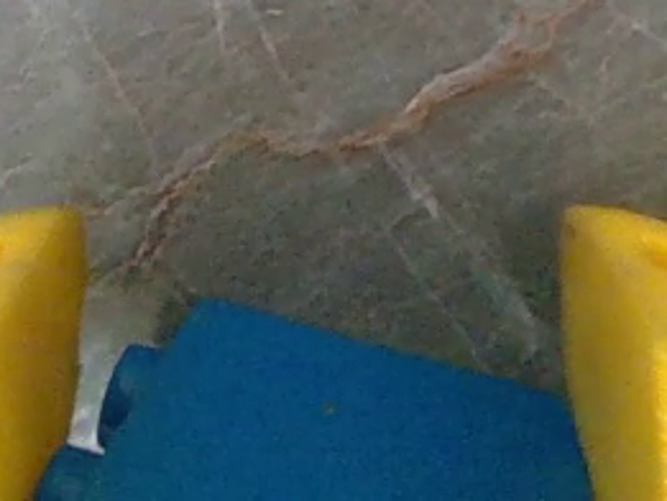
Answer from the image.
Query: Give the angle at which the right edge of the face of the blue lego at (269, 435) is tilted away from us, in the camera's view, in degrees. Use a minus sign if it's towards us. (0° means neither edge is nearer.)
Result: 3
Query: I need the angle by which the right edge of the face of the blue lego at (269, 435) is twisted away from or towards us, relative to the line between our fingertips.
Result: away by 4°
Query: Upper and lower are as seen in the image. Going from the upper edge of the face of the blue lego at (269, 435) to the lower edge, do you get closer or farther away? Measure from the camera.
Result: closer
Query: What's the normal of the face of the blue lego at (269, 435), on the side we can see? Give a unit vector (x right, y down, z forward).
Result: x=0.07, y=-0.73, z=-0.67
